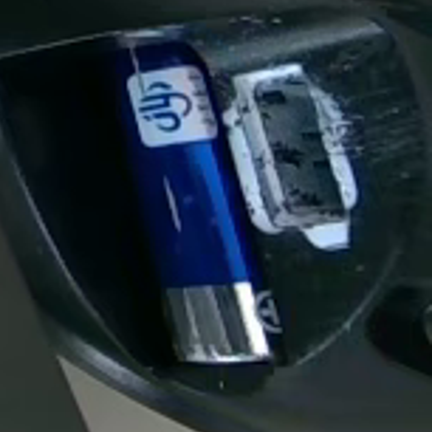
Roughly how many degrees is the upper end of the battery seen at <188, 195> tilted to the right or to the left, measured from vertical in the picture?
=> Left by 11°.
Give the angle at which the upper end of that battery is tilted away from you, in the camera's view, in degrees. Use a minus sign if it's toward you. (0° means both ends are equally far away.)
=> -6
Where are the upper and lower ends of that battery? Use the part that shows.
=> <157, 40> and <222, 363>
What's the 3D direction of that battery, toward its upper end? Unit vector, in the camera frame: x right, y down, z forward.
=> x=-0.12, y=-0.99, z=-0.12
